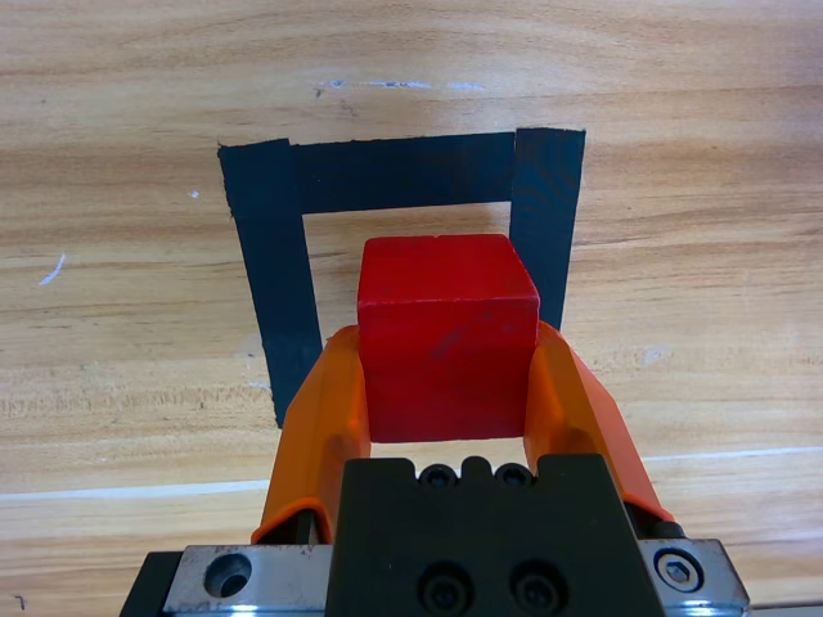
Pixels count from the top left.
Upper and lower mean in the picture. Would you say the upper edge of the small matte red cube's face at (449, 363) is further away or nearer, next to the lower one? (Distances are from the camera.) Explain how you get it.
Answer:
Normal (right, down, forward): [-0.02, 0.45, -0.89]
Result: nearer
